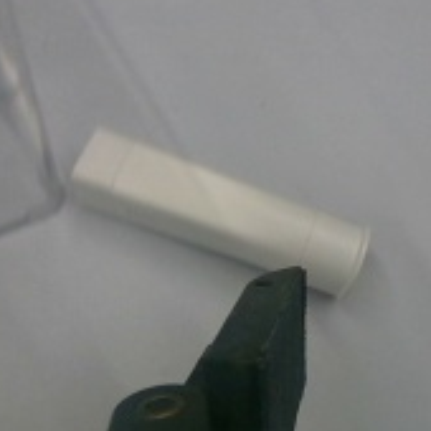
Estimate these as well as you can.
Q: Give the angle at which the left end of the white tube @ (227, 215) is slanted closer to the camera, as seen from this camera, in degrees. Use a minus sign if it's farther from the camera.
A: -5
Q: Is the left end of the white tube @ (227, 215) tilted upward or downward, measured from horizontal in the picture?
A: up
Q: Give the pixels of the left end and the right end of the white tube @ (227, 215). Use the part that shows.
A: (75, 163) and (361, 261)
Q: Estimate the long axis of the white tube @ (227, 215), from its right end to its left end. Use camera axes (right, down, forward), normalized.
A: [-0.94, -0.32, 0.11]
